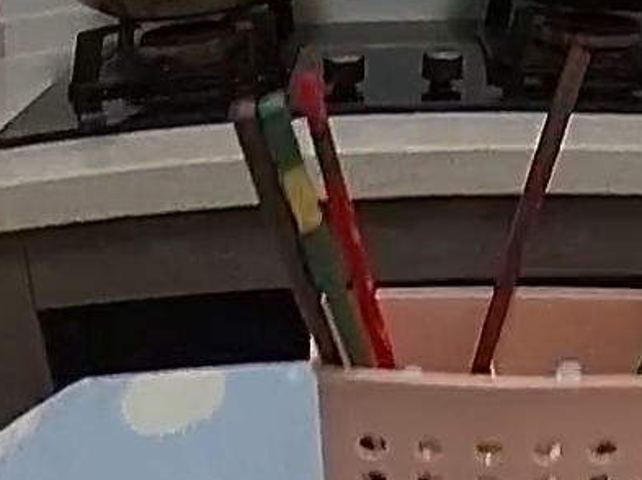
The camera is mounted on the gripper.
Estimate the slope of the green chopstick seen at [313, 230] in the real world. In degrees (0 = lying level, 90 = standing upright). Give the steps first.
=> Ends: lower [362, 367]; upper [268, 94]
Axis, upper to lower (right, down, forward): [0.28, 0.77, 0.57]
Up: [-0.04, -0.92, -0.39]
Result: 71 degrees.
